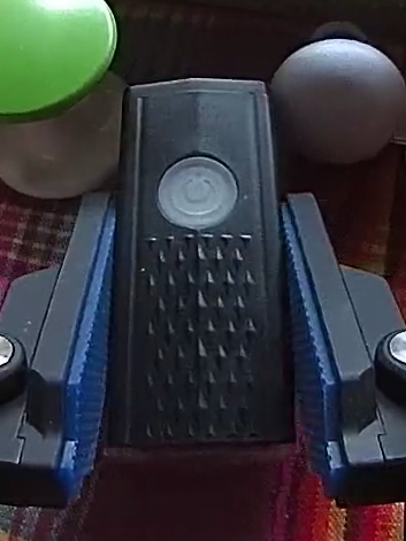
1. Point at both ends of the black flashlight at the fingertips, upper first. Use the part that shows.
192,79 and 203,449
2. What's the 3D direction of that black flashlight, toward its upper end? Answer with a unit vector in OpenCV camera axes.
[-0.03, -0.97, 0.23]
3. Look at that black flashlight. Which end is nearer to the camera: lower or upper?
Lower
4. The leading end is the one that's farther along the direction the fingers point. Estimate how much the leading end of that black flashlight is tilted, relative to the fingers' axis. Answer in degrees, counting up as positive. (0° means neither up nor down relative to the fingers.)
43
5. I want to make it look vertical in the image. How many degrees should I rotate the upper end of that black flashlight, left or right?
Turn it 2° right
